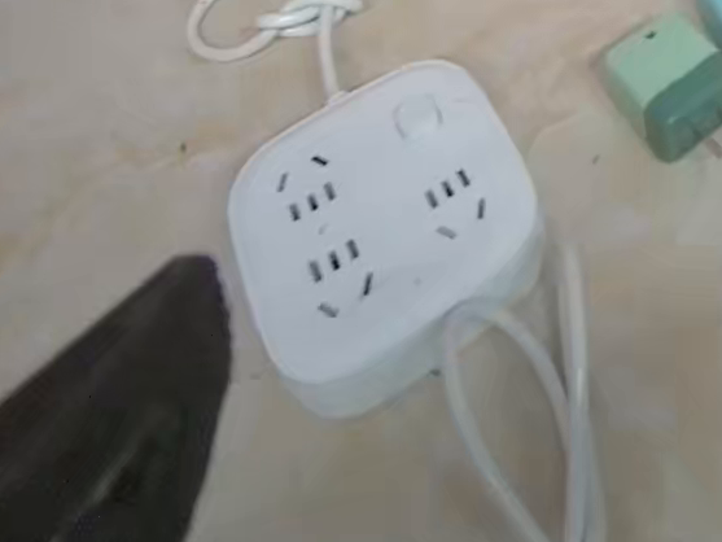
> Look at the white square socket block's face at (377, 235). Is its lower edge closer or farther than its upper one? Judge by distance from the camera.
closer
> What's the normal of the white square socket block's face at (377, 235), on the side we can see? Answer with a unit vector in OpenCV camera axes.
x=-0.28, y=-0.47, z=-0.84
